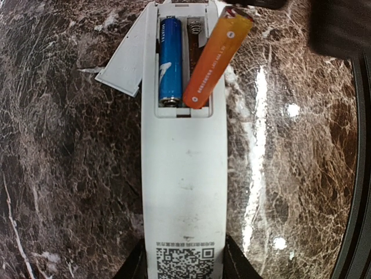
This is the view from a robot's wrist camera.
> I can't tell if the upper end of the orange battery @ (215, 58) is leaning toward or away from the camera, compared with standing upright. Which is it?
away
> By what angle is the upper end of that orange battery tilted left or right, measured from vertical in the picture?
27 degrees right
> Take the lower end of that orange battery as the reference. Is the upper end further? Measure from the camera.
no
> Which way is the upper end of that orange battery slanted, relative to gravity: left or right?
right
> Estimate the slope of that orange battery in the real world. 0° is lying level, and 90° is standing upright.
53 degrees
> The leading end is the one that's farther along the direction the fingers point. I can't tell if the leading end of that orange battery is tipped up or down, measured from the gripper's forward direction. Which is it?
down
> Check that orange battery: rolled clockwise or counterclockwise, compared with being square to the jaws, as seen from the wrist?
clockwise
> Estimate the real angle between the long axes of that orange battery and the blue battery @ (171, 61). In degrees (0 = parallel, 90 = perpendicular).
61 degrees
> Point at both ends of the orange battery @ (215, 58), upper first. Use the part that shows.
(240, 9) and (190, 107)
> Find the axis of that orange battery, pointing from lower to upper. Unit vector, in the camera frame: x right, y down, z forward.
[0.32, -0.56, -0.77]
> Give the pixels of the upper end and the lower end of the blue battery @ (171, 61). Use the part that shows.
(170, 17) and (171, 106)
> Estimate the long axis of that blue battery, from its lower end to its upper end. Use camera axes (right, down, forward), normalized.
[-0.02, -1.00, 0.09]
